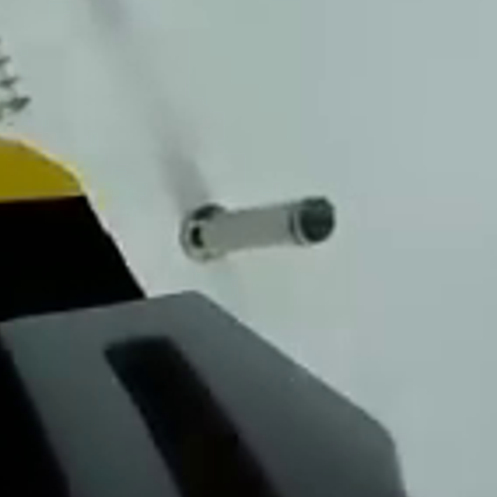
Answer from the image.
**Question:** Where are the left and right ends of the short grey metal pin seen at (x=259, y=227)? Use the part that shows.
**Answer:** (x=183, y=235) and (x=334, y=216)

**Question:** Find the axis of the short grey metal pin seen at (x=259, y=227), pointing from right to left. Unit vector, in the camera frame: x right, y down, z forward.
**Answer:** (-0.53, 0.00, 0.85)

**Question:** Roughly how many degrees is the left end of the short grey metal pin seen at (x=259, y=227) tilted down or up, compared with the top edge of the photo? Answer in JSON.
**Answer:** {"direction": "down", "degrees": 7}

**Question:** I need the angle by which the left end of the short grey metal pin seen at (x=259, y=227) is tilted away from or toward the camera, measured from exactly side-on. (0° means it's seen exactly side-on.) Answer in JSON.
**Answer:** {"direction": "away", "degrees": 58}

